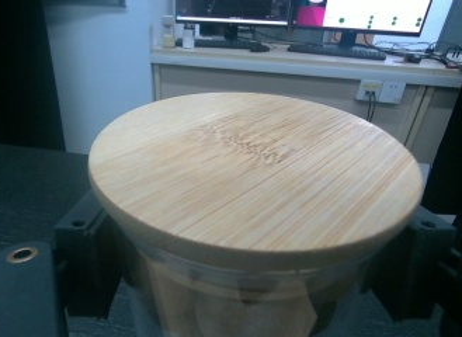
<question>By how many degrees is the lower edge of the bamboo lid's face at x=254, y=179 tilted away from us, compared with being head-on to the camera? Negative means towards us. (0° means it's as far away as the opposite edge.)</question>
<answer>-54</answer>
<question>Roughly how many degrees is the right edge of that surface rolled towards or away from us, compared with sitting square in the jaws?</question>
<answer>1° away from us.</answer>
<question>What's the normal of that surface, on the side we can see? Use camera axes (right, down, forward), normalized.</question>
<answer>(0.06, -0.83, -0.56)</answer>
